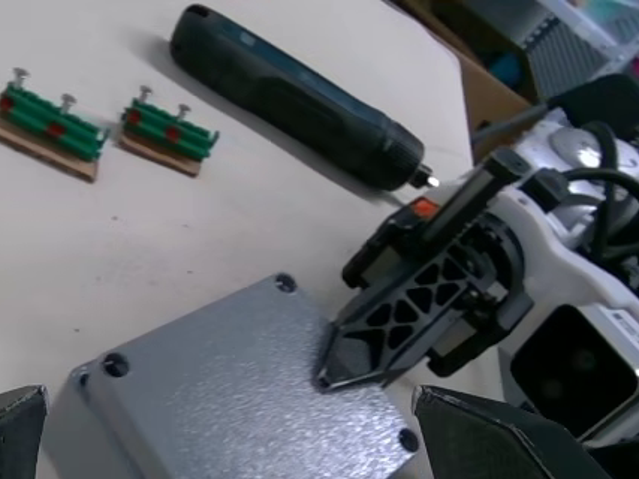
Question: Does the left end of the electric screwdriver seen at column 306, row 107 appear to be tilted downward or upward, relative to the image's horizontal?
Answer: upward

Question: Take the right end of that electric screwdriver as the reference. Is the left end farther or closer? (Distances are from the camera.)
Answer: closer

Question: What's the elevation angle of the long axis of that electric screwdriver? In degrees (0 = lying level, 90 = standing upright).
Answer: 2 degrees

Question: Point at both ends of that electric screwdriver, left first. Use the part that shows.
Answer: column 177, row 23 and column 432, row 190

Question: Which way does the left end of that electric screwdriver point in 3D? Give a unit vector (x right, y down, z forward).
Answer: (-0.79, -0.48, -0.37)

